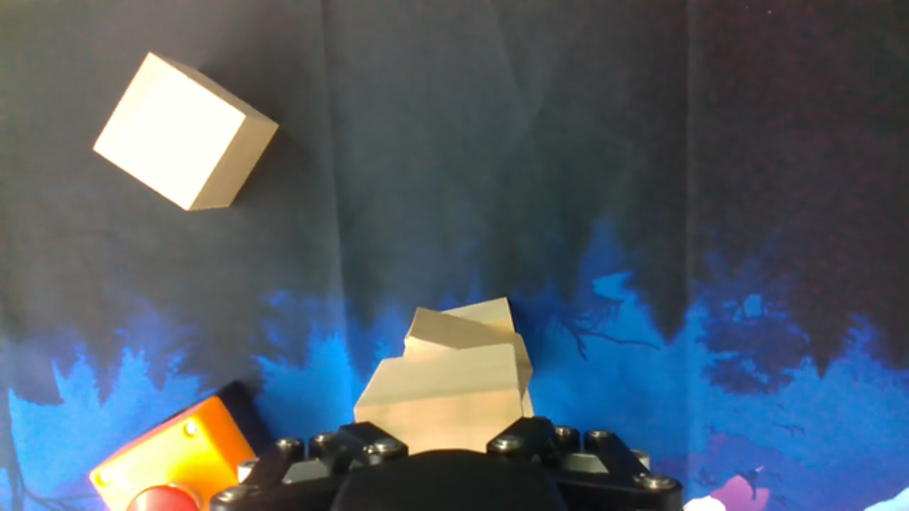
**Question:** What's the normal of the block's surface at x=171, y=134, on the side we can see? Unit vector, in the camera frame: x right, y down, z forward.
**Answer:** [-0.03, 0.12, -0.99]

